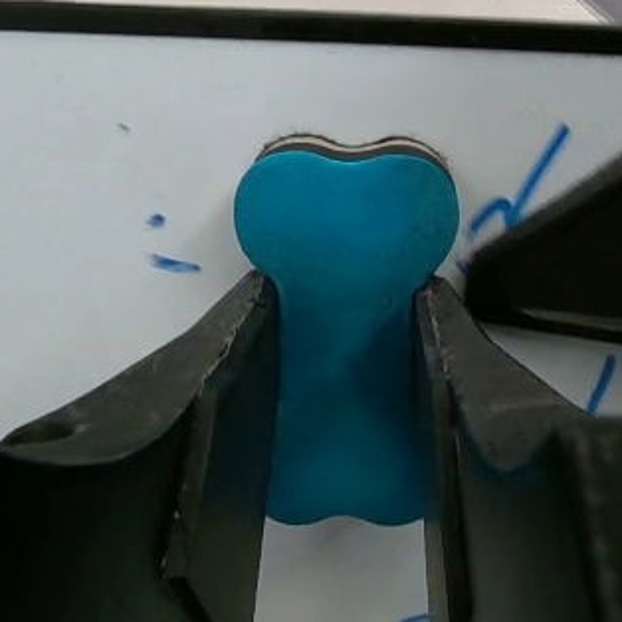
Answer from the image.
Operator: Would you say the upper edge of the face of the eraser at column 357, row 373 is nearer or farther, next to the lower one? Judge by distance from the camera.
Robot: nearer
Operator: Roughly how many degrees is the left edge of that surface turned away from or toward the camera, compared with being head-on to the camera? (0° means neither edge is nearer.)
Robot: 2 degrees away from the camera
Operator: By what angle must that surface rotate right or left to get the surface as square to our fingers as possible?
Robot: 0 degrees
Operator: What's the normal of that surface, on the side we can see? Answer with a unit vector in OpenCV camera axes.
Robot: (-0.09, 0.36, -0.93)
